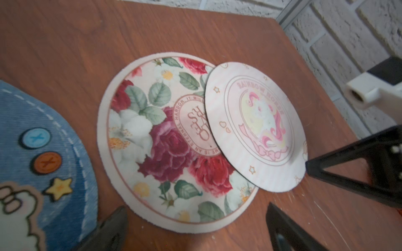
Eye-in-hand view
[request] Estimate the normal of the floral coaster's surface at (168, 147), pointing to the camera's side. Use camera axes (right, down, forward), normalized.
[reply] (0.42, -0.39, -0.82)
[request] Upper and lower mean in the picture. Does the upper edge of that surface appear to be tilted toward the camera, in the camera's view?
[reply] nope
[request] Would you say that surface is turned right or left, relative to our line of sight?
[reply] right
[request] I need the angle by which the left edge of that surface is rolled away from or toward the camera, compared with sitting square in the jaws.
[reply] toward by 24°
